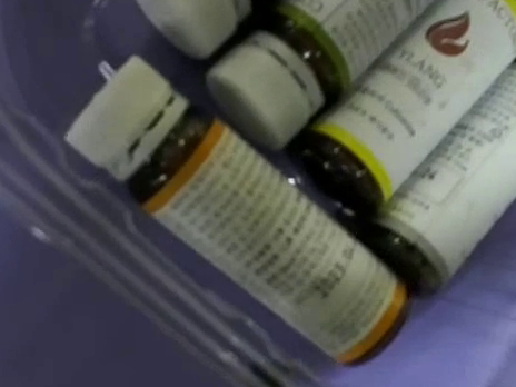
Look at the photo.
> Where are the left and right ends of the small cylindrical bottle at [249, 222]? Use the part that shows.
[96, 94] and [390, 340]
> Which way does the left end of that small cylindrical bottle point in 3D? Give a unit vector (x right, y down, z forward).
(-0.73, -0.63, -0.28)
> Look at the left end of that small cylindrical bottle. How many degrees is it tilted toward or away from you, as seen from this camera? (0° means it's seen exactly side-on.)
Toward me by 18°
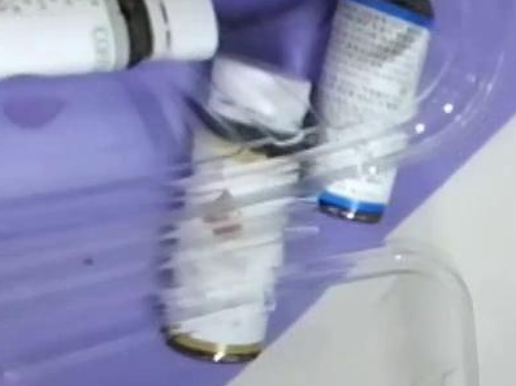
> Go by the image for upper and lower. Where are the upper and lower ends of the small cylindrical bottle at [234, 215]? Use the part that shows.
[259, 65] and [209, 361]
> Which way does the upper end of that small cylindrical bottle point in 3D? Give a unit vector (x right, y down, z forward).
(0.20, -0.95, -0.23)
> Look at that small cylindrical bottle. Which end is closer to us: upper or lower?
The upper end
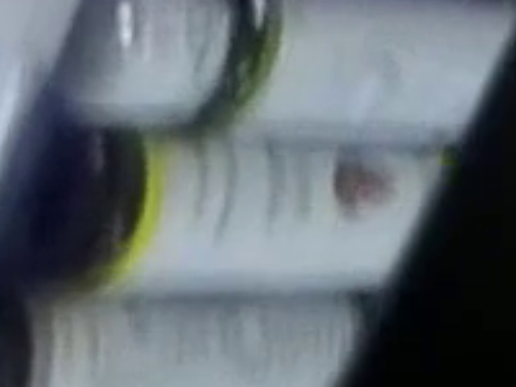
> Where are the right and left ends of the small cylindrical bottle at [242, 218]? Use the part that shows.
[432, 223] and [36, 212]
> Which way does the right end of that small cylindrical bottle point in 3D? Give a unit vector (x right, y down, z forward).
(0.83, 0.10, 0.55)
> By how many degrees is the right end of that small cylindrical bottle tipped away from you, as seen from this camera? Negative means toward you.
34
